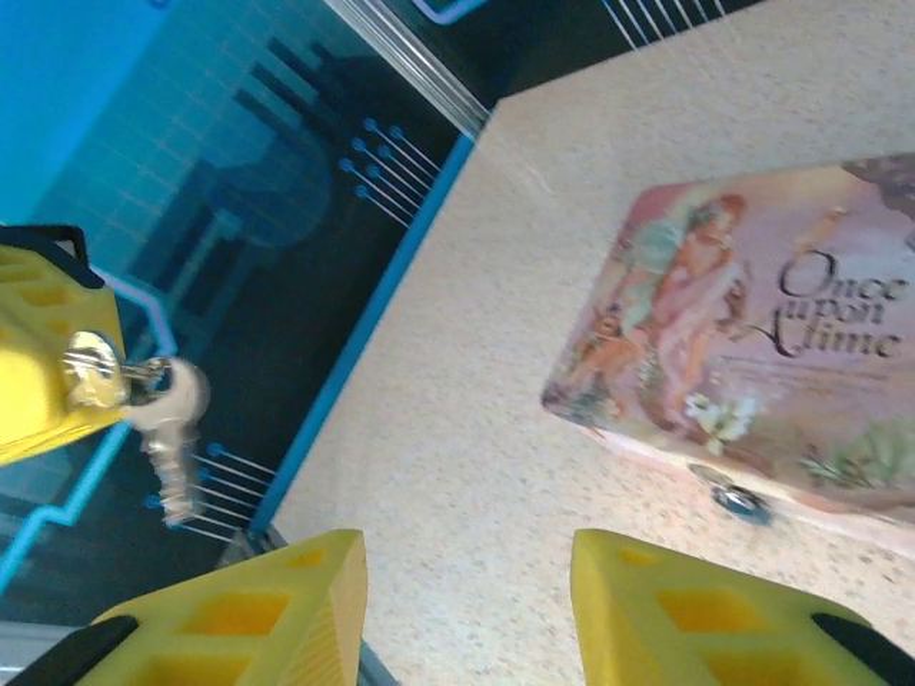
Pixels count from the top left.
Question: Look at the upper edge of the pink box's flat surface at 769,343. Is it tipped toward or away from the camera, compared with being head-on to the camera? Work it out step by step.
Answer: Normal (right, down, forward): x=-0.69, y=-0.47, z=-0.55
Result: away from the camera

